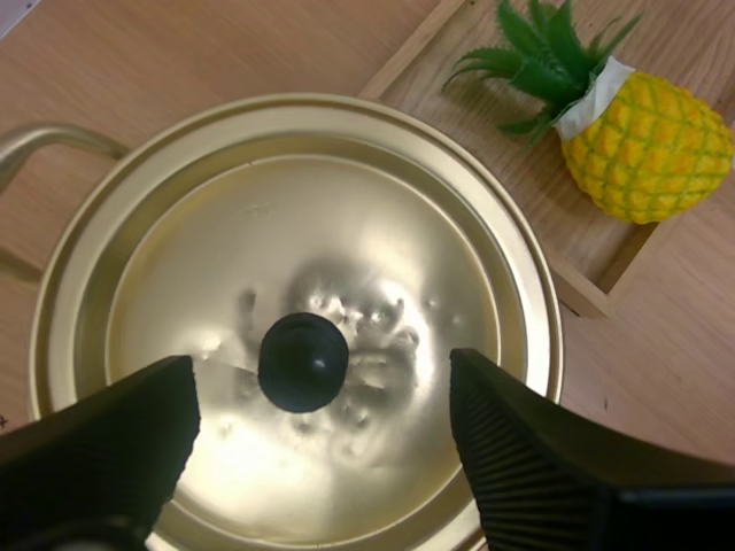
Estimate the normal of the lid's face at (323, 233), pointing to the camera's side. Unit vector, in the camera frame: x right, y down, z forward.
x=0.08, y=-0.05, z=-1.00
